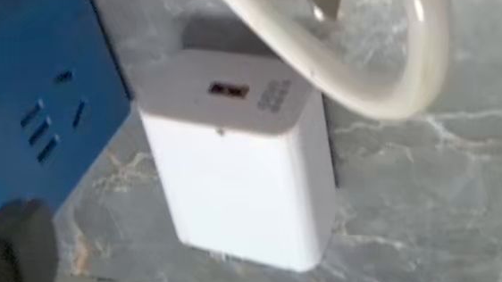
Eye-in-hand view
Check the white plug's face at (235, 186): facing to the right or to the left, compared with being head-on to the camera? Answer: left
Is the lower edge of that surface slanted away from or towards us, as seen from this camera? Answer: away
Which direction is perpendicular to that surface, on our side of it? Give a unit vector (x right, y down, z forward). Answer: [-0.39, 0.68, -0.62]
